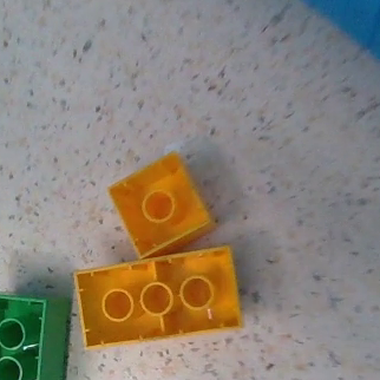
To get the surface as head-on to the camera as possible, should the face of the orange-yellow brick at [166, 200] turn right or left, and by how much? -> Turn it right by 13°
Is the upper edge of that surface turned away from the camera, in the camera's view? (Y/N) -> Y
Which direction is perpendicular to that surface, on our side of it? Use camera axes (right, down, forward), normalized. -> x=-0.18, y=-0.18, z=-0.97
